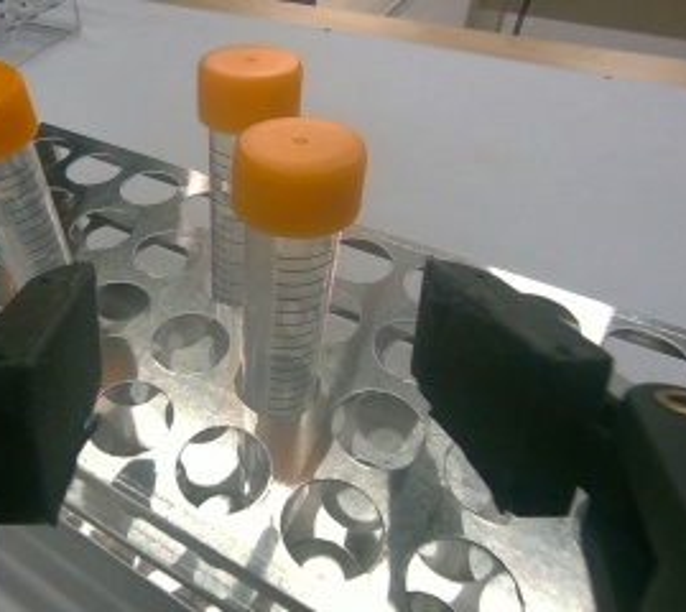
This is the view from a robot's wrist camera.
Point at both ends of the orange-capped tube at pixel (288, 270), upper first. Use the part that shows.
(305, 119) and (271, 416)
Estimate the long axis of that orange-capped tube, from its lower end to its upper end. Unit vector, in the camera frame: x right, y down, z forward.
[0.15, -0.70, -0.70]
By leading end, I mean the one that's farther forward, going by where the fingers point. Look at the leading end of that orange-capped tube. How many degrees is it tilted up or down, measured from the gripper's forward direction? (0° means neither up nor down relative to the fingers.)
Down by 63°.
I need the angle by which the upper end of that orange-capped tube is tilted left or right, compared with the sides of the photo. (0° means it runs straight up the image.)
Right by 6°.
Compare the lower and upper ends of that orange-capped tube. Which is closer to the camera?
Upper.
